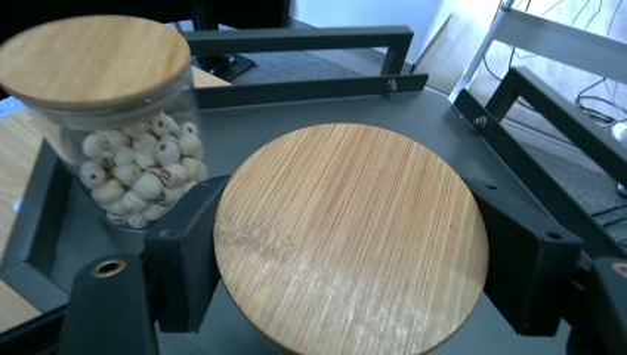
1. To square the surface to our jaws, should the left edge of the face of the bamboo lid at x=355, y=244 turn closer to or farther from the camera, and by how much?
turn it 1 deg farther from the camera
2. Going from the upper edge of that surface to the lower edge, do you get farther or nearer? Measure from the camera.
nearer
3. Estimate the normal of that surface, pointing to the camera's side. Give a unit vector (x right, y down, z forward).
x=0.03, y=-0.60, z=-0.80
